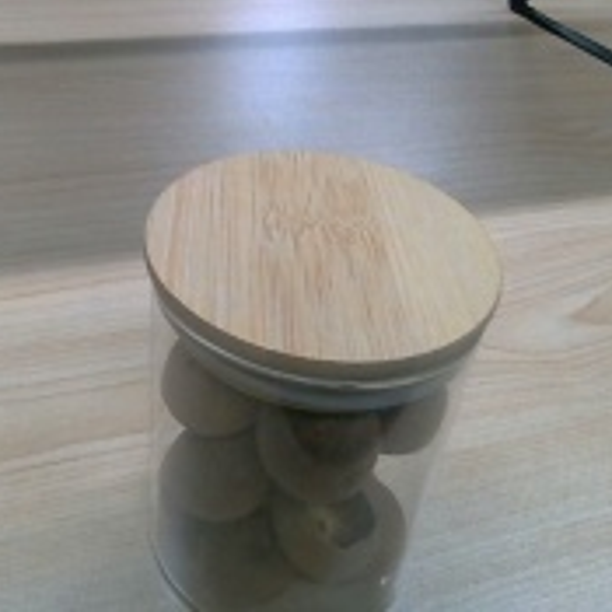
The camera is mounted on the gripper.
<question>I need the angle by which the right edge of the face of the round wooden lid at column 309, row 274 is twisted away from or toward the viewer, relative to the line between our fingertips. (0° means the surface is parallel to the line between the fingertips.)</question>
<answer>2° away from the viewer</answer>
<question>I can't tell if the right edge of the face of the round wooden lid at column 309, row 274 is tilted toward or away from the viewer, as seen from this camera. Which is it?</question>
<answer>away from the viewer</answer>
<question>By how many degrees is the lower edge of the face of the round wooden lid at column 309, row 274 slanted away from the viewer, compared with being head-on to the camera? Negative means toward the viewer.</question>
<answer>-53</answer>
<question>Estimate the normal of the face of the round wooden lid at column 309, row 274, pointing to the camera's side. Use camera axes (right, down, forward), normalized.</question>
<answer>[0.12, -0.77, -0.63]</answer>
